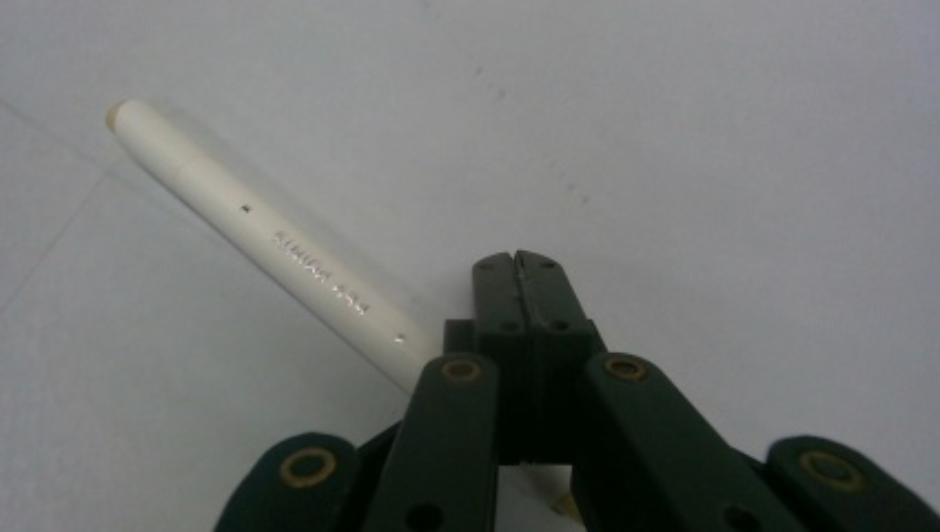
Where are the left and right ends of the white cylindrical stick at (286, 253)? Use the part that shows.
(110, 108) and (427, 370)

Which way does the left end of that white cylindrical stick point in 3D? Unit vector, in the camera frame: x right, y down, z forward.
[-0.79, -0.60, 0.17]

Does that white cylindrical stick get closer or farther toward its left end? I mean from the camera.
Farther

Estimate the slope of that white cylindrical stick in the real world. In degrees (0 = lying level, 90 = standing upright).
1°

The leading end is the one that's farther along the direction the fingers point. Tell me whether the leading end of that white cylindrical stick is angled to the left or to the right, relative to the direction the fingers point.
To the left

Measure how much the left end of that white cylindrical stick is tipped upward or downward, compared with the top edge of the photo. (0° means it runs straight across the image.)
40° upward

